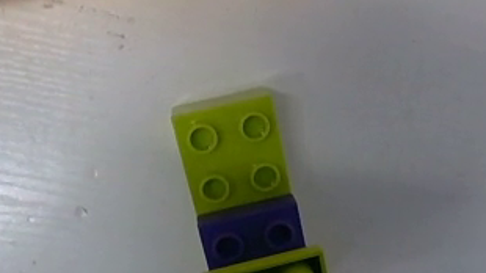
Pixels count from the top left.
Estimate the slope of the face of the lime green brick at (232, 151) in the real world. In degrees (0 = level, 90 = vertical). 3°.
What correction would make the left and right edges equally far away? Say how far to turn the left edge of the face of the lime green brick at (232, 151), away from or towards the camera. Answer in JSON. {"turn": "away", "degrees": 2}
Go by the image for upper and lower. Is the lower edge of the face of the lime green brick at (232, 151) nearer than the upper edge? No.
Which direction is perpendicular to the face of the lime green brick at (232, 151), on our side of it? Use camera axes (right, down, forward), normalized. [0.05, 0.15, -0.99]
